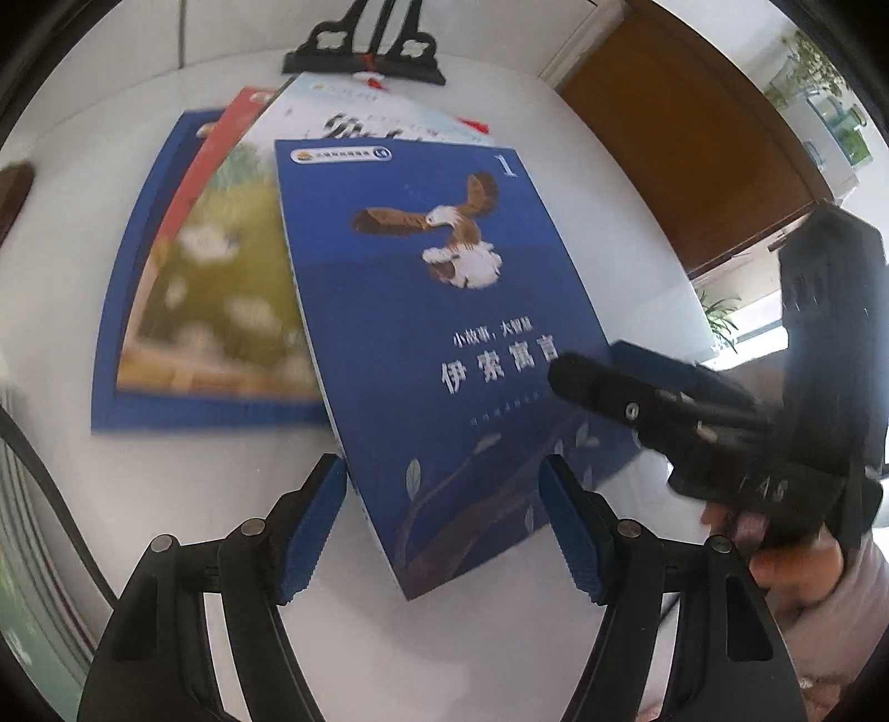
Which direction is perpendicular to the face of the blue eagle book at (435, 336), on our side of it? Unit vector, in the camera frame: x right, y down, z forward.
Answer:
(0.40, -0.26, -0.88)
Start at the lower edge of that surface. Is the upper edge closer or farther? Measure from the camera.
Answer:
farther
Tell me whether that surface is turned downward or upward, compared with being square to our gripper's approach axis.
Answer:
up
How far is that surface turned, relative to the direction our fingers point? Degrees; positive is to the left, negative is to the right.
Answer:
-25
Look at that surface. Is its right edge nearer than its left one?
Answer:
no
